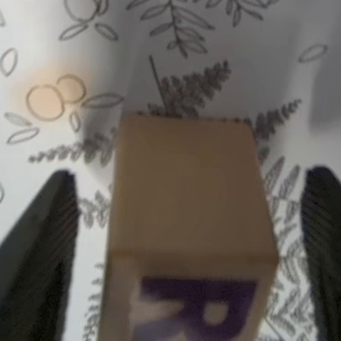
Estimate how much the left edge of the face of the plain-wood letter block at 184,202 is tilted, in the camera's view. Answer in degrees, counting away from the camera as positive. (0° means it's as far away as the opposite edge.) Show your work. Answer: Normal (right, down, forward): [0.14, -0.67, -0.73]
Result: -11
